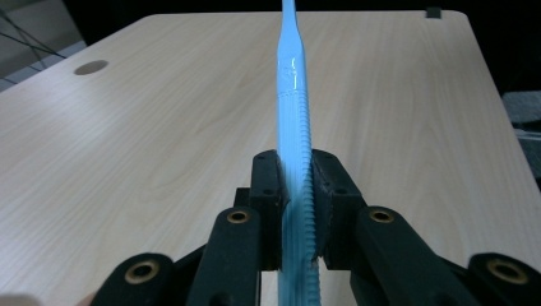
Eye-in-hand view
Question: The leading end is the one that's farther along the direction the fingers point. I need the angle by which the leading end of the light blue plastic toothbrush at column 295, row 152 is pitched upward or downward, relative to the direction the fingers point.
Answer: 46 degrees up

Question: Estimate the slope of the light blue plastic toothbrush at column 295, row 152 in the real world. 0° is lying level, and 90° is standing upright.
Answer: 21 degrees

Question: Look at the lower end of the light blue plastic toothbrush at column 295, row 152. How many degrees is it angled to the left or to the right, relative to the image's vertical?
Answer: 2 degrees right

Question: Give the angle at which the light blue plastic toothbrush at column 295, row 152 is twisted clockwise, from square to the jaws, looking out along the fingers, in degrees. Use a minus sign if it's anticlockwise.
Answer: 0

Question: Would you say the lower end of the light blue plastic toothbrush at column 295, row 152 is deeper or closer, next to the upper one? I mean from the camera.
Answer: Closer

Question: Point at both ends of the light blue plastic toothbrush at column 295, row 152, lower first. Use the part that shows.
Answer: column 301, row 305 and column 289, row 0

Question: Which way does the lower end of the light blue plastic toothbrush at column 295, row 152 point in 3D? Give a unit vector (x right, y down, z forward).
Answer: [0.00, 0.90, -0.44]

